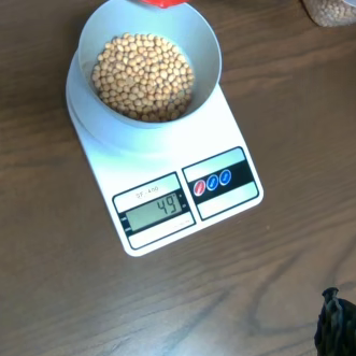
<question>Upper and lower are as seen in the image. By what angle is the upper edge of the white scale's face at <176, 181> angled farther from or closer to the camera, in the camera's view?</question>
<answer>farther from the camera by 5°</answer>
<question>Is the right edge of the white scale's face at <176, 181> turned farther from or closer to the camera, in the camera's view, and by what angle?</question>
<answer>farther from the camera by 14°</answer>
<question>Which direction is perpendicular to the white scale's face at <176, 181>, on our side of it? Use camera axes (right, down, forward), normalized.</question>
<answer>(0.25, -0.09, -0.96)</answer>
